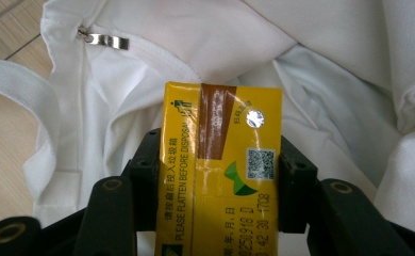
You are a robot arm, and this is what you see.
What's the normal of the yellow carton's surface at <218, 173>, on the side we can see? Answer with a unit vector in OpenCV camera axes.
[0.06, -0.07, -1.00]
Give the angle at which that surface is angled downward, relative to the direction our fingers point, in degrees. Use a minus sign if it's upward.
-22
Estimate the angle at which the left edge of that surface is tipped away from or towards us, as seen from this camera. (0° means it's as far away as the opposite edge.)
6 degrees towards.
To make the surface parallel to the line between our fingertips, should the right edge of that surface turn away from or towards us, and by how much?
Turn it 1 degree away from us.
